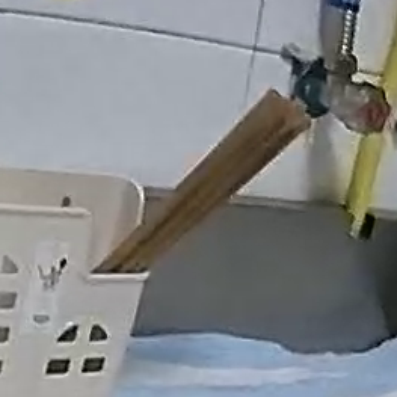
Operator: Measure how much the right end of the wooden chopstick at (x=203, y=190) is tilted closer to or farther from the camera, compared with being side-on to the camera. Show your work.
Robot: Ends: right (x=296, y=100); left (x=108, y=280)
Axis, left to right (right, down, forward): [0.65, -0.60, -0.47]
Result: 28 degrees closer
